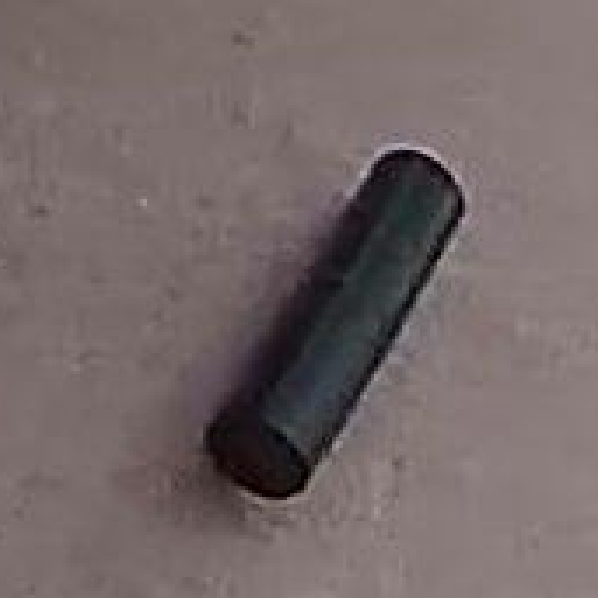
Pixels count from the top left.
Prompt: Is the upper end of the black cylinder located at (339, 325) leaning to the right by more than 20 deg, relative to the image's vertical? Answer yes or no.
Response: yes

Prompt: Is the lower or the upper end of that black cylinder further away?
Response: the upper end

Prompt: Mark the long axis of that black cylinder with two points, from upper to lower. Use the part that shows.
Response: (431, 160) and (240, 487)

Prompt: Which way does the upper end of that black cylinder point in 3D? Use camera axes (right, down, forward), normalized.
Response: x=0.44, y=-0.71, z=0.55

